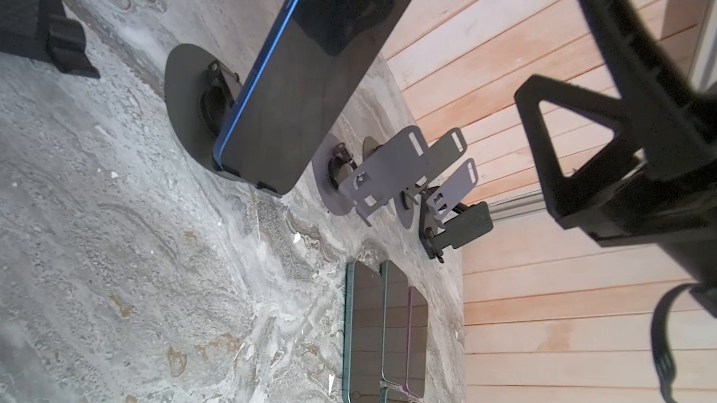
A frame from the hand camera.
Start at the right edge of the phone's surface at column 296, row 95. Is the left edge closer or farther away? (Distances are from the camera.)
closer
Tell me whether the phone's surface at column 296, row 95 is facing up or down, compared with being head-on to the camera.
down
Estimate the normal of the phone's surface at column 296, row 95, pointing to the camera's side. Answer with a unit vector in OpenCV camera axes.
[0.63, 0.58, -0.51]
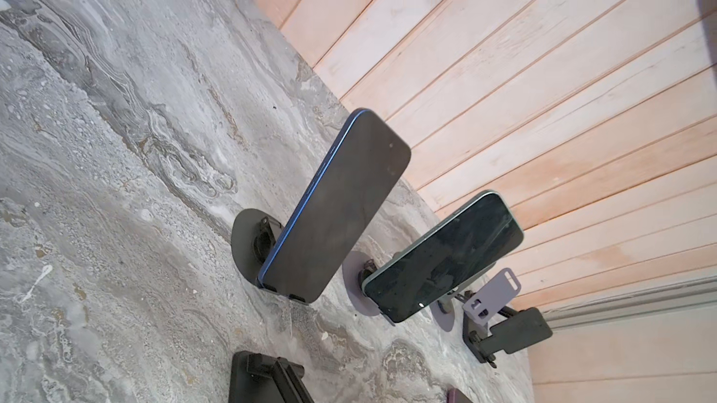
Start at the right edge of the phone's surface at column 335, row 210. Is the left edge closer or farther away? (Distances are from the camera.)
closer
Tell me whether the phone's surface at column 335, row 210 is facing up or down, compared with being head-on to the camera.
down
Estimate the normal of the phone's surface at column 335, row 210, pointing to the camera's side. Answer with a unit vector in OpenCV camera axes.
[0.56, 0.37, -0.74]
